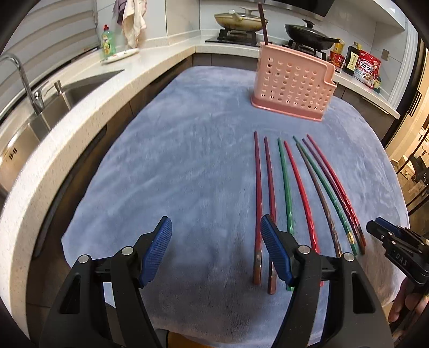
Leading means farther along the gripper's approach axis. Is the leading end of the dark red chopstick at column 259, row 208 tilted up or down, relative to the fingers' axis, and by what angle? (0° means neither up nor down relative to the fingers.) Up by 39°.
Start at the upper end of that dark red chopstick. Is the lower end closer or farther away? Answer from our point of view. Closer.
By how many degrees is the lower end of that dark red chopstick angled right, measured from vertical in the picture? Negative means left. 0
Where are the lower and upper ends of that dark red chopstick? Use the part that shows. column 255, row 284 and column 255, row 131
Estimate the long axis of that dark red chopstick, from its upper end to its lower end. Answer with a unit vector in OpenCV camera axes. [-0.12, 0.80, -0.58]
